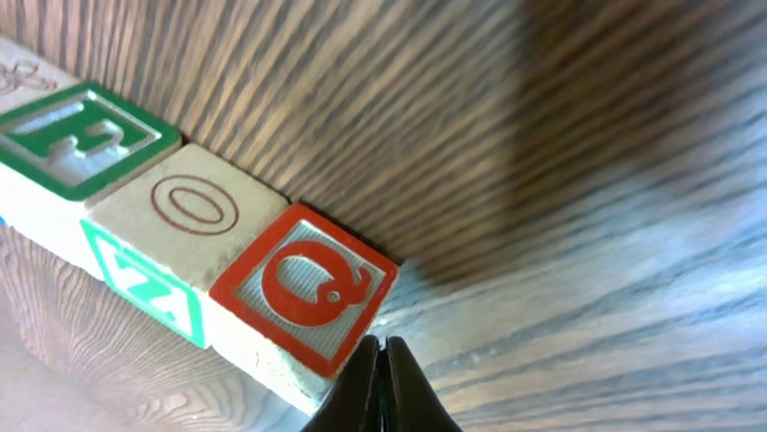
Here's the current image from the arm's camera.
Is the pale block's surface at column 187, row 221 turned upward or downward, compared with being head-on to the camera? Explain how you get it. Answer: Normal (right, down, forward): (0.28, -0.54, -0.80)
Result: up
